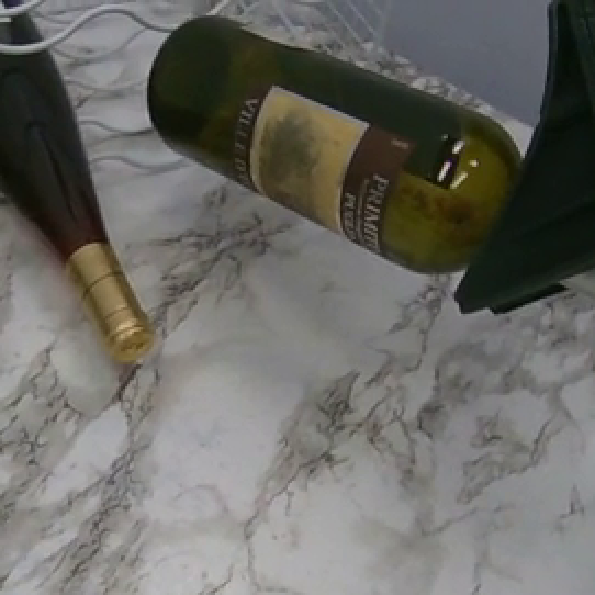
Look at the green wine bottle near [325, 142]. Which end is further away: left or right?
Left.

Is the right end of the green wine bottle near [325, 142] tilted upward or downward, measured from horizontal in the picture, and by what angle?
25 deg down.

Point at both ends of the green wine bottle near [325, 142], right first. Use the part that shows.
[493, 222] and [154, 61]

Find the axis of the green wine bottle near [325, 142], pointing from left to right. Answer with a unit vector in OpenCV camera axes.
[0.76, 0.45, -0.47]

